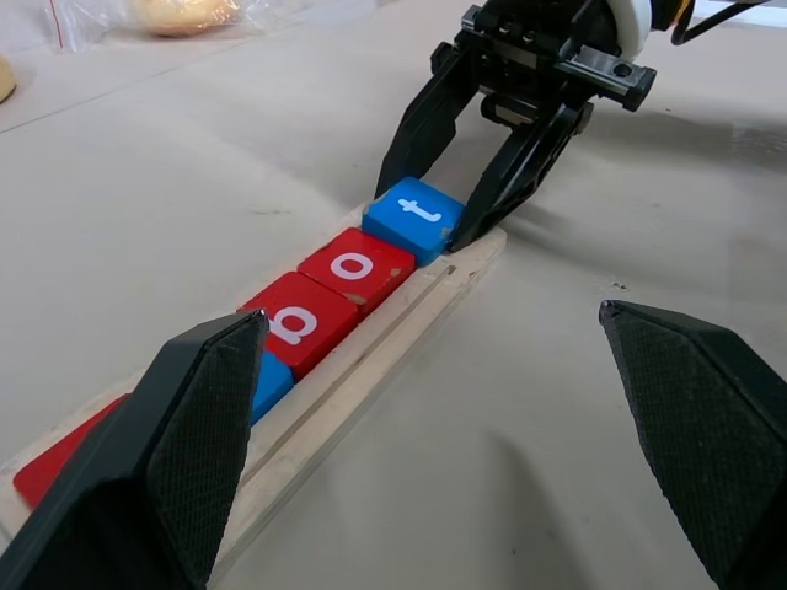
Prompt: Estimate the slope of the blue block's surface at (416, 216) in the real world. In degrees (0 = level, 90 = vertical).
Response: 10°

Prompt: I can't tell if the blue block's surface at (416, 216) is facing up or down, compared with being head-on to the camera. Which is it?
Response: Up

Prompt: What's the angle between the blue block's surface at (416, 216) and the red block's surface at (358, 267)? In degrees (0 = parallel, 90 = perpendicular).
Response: 8°

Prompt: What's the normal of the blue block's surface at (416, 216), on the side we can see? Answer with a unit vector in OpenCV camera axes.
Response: [0.09, -0.62, -0.78]

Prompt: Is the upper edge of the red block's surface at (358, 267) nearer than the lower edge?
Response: No

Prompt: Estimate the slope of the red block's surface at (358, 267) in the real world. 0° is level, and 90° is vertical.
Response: 2°

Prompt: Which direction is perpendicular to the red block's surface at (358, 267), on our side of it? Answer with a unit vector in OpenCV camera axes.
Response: [0.06, -0.72, -0.69]

